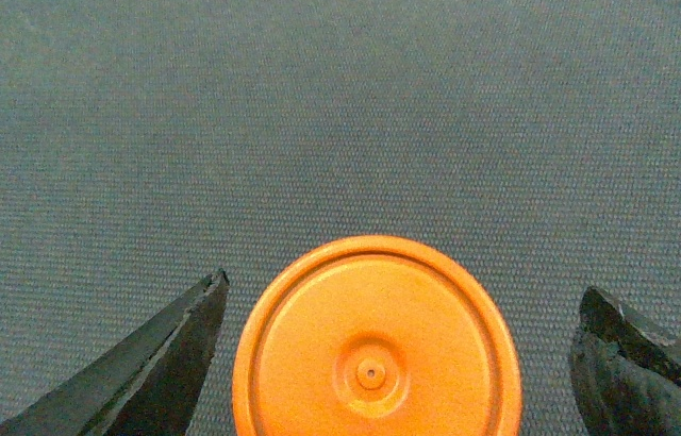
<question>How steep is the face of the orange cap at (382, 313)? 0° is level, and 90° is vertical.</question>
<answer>9 degrees.</answer>
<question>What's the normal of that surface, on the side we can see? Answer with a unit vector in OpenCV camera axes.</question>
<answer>(-0.10, -0.27, -0.96)</answer>
